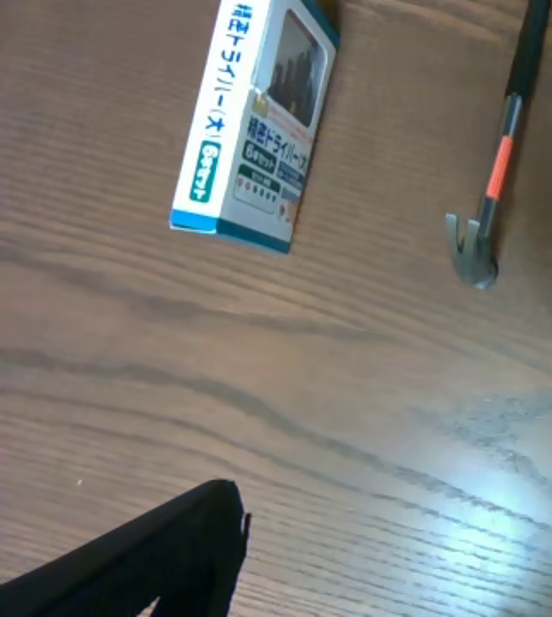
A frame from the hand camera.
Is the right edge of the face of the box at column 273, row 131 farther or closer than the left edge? Farther.
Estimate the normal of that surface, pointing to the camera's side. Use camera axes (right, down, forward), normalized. [0.88, 0.19, -0.44]
